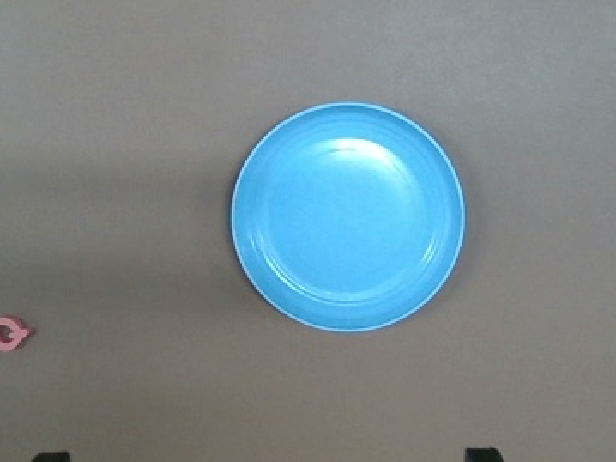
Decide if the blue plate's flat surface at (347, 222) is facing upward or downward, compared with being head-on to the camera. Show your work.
Normal (right, down, forward): [-0.05, 0.17, -0.98]
Result: Downward
